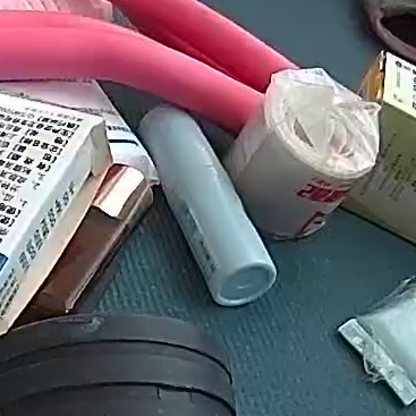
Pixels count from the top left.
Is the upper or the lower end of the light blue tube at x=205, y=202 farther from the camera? Upper
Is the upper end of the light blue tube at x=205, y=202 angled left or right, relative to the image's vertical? Left
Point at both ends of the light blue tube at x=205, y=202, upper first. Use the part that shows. x=158, y=105 and x=249, y=301
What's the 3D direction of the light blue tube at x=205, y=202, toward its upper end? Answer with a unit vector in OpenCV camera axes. (-0.33, -0.71, 0.62)
